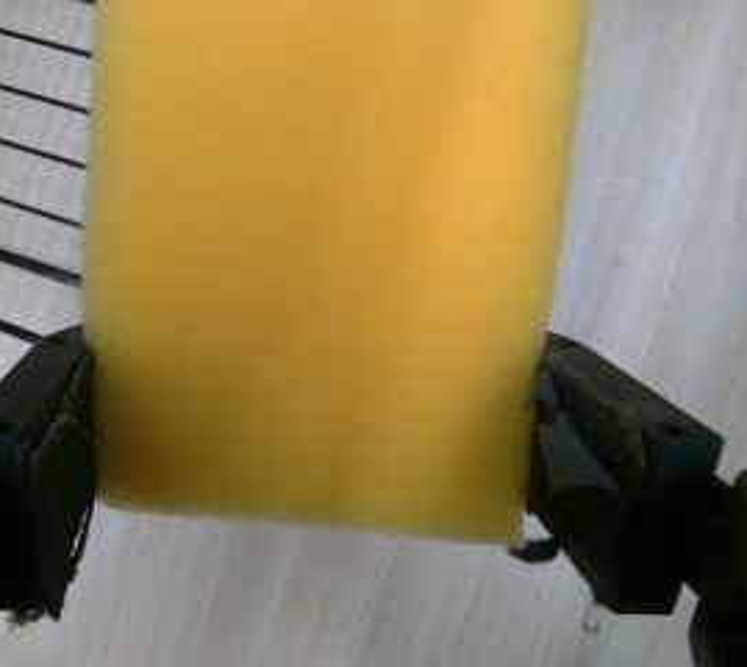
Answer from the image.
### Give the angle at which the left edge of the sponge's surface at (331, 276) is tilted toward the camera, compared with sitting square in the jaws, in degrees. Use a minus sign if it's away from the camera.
-5

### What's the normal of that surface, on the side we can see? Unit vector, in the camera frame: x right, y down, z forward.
x=0.11, y=0.14, z=-0.98

